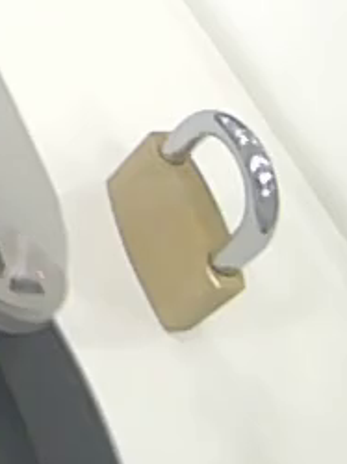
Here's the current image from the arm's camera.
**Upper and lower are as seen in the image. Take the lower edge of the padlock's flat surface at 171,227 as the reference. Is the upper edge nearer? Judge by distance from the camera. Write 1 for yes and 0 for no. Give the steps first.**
Normal (right, down, forward): (-0.77, 0.12, -0.63)
Result: 1

